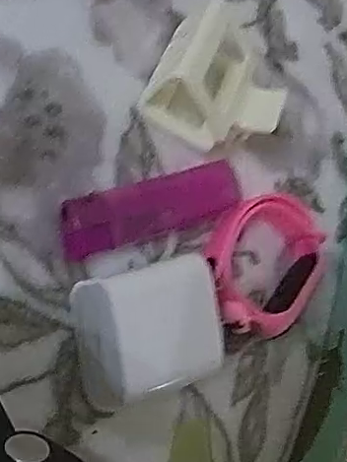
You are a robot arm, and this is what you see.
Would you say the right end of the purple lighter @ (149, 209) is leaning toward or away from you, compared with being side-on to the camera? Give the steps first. Ends: right (237, 181); left (59, 234)
Axis, left to right (right, down, forward): x=0.75, y=-0.23, z=0.63
Result: away from me
